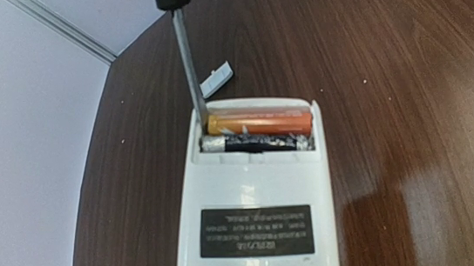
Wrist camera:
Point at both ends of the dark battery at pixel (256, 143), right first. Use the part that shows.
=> (311, 143) and (201, 143)
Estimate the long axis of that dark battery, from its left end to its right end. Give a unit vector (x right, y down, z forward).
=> x=1.00, y=0.00, z=-0.10
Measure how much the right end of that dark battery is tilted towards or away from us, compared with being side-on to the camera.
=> towards us by 2°
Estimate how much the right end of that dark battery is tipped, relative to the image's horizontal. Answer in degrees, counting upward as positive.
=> 0
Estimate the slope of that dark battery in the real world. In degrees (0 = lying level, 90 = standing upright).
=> 33°
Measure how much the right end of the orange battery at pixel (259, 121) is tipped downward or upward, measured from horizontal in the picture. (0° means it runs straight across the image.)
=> upward by 1°
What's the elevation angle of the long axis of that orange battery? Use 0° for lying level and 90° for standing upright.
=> 33°
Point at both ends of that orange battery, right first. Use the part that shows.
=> (311, 120) and (207, 123)
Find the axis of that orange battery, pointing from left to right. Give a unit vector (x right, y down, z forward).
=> x=1.00, y=-0.02, z=-0.09
